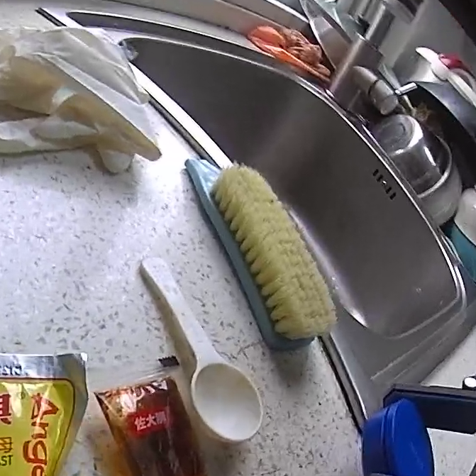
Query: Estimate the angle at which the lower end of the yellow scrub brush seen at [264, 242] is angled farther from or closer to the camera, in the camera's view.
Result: 24° closer
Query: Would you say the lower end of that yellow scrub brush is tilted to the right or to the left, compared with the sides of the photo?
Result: right
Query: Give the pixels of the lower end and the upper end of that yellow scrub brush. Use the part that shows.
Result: [314, 341] and [202, 151]
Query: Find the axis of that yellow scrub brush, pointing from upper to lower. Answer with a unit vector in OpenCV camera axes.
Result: [0.46, 0.79, -0.41]
